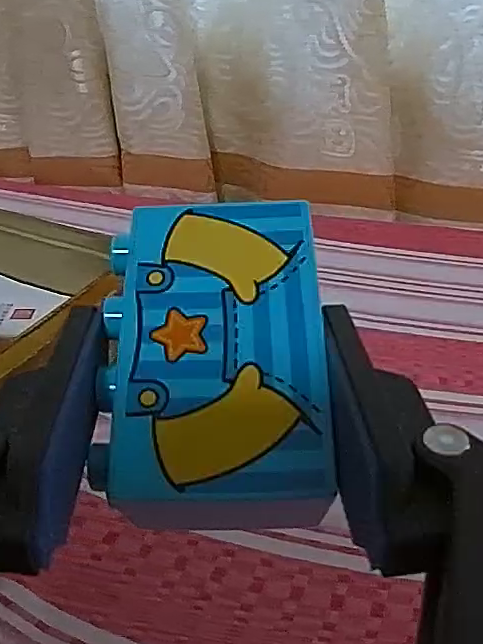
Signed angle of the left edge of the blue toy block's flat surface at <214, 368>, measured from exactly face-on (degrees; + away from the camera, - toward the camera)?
4

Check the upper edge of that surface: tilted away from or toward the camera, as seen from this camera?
away from the camera

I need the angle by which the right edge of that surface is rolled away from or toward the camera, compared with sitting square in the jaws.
5° toward the camera

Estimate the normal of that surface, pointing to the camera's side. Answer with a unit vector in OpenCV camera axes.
x=-0.03, y=-0.48, z=-0.88

